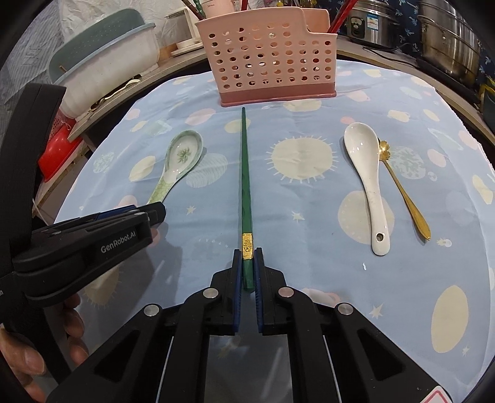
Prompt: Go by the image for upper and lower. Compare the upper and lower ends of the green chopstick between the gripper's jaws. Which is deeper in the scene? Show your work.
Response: Ends: upper (243, 107); lower (249, 292)
Axis, lower to upper (right, down, forward): (-0.03, -0.78, 0.62)
Result: Upper

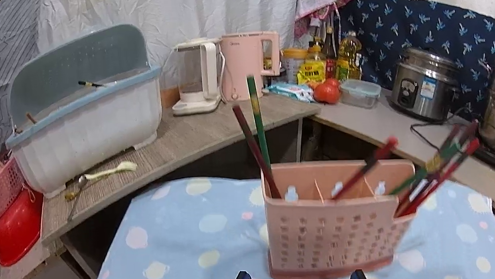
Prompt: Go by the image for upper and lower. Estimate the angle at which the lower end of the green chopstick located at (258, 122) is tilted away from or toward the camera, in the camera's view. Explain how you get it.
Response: Ends: lower (268, 168); upper (249, 75)
Axis, upper to lower (right, down, forward): (0.22, 0.96, 0.16)
Result: 6° away

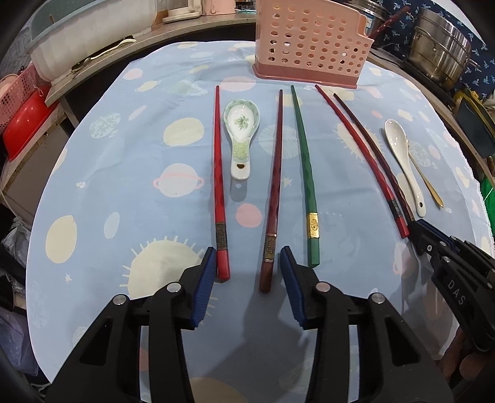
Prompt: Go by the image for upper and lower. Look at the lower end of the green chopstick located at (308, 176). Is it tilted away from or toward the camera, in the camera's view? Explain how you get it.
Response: Ends: lower (314, 267); upper (291, 85)
Axis, upper to lower (right, down, forward): (-0.08, 0.87, -0.48)
Result: Toward

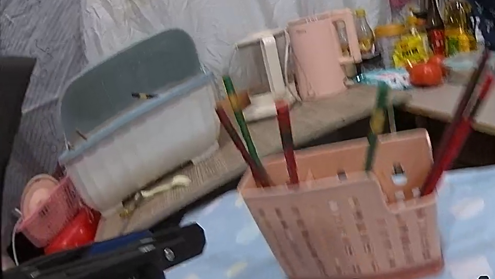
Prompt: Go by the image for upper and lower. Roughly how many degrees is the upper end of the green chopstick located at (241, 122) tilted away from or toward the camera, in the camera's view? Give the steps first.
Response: Ends: upper (225, 75); lower (260, 169)
Axis, lower to upper (right, down, forward): (-0.40, -0.92, 0.01)
Result: 4° away

